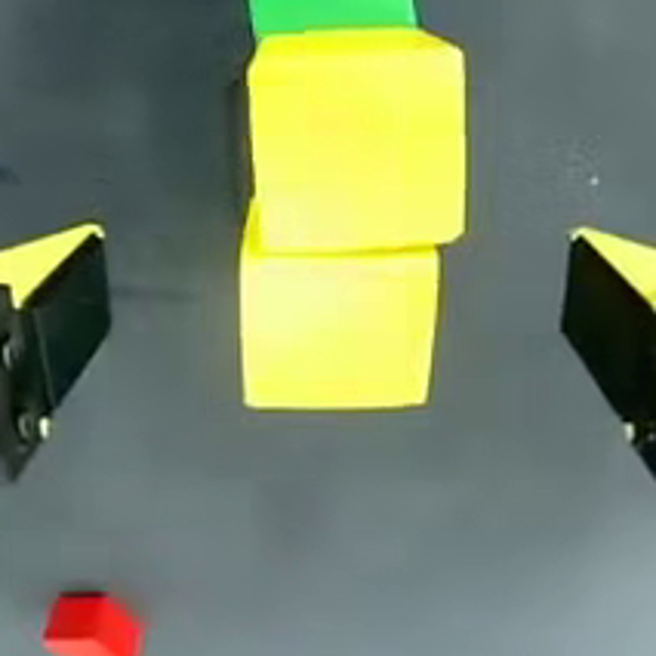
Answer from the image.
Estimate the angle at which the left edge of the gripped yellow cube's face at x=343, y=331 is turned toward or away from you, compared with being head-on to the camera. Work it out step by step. Normal (right, down, forward): [0.04, 0.52, -0.85]
Result: toward me by 5 degrees
